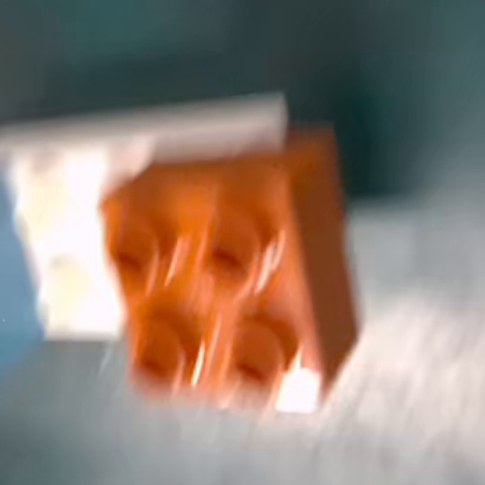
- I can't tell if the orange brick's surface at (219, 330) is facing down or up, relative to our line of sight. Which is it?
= down
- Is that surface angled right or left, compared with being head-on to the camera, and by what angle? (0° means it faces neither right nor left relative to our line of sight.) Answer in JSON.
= {"direction": "left", "degrees": 22}
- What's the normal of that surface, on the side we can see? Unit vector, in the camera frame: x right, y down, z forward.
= [-0.33, 0.23, -0.92]
